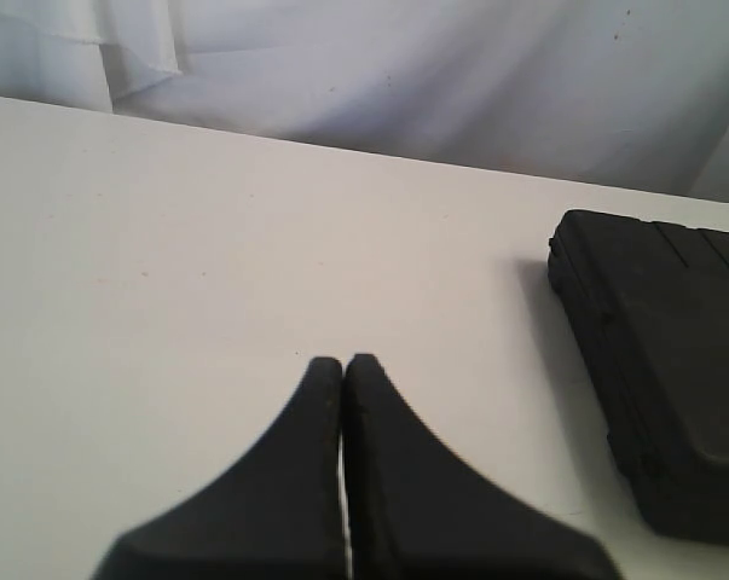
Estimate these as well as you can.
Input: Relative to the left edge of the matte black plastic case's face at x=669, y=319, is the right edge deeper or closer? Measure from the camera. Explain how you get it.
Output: Normal (right, down, forward): x=0.13, y=-0.80, z=-0.58
Result: Deeper.
